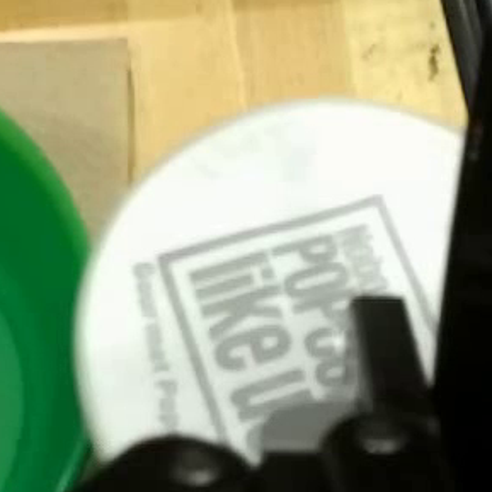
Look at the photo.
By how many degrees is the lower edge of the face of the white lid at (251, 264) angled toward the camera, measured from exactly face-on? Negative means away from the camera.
20
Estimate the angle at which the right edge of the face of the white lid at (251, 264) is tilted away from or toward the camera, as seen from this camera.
away by 6 degrees
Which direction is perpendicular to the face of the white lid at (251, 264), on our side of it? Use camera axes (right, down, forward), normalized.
x=0.10, y=-0.35, z=-0.93
